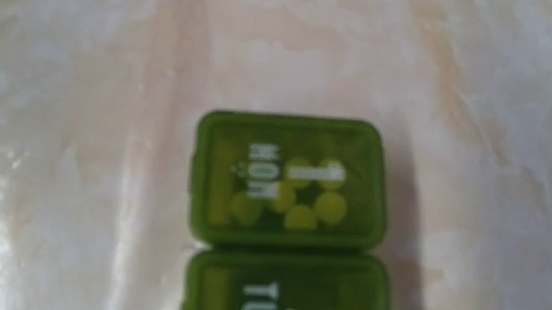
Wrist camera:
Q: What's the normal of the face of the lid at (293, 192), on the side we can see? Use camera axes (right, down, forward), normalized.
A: x=0.08, y=-0.31, z=-0.95
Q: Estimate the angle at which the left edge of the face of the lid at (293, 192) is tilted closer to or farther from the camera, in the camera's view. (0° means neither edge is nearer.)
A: Closer by 7 deg.
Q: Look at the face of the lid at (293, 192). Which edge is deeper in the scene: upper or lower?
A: Upper.
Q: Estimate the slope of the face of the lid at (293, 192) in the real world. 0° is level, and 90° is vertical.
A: 1 deg.
